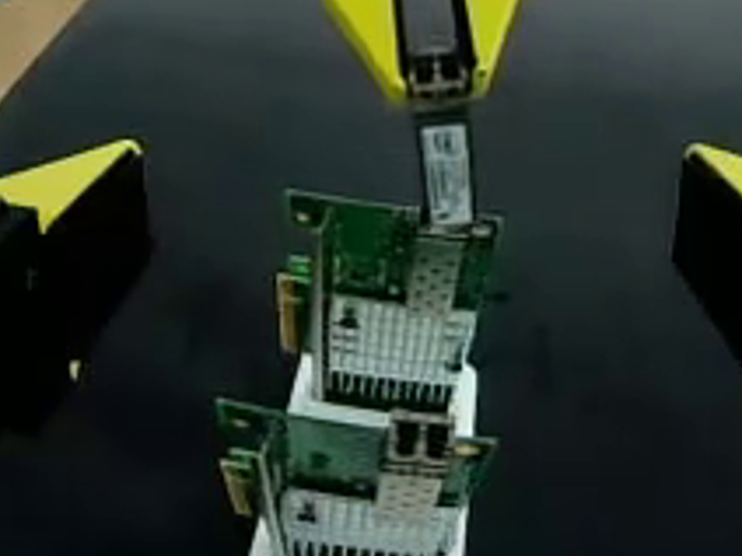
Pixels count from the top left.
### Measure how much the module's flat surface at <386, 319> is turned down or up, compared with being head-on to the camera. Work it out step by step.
Normal (right, down, forward): (-0.12, 0.72, -0.68)
Result: 50° down

